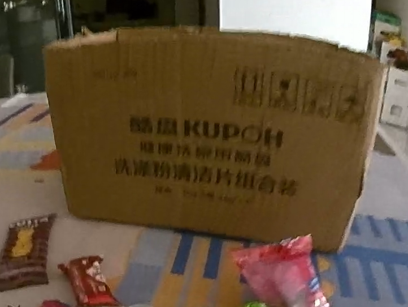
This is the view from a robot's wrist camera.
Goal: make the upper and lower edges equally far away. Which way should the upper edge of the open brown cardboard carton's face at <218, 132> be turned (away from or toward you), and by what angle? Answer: Turn it 21° away from me
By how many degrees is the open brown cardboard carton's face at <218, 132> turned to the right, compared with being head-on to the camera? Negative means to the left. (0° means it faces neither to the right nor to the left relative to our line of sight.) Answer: -9
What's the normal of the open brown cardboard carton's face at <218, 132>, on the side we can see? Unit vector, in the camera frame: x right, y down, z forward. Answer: (-0.19, 0.41, -0.89)
